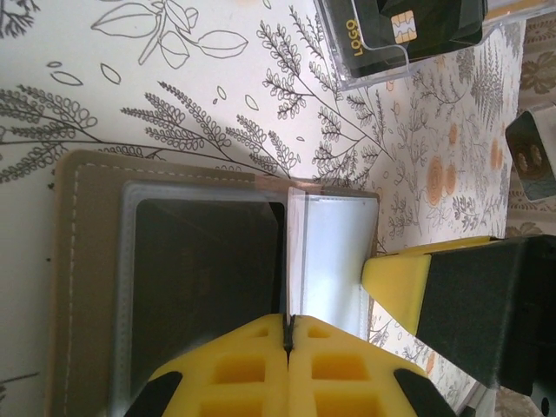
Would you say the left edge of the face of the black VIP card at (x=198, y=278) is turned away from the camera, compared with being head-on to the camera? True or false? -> False
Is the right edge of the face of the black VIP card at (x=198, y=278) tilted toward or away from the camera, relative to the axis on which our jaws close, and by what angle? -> 48 deg away from the camera
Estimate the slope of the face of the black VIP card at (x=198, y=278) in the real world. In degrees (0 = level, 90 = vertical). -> 2 deg
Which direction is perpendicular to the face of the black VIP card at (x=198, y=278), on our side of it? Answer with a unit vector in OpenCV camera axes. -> [0.72, 0.05, -0.69]
